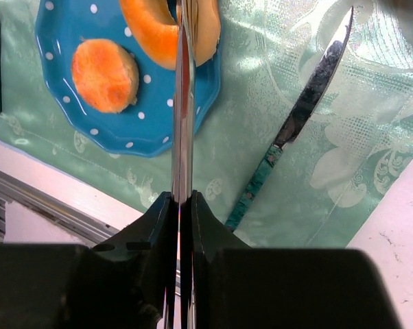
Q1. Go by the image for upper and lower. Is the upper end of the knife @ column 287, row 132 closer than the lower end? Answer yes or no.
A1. yes

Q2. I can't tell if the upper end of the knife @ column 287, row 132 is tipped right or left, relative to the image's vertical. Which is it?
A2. right

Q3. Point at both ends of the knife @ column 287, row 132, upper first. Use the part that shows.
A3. column 363, row 11 and column 227, row 228

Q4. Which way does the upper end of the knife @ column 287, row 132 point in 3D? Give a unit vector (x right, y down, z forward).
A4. [0.40, -0.81, -0.43]

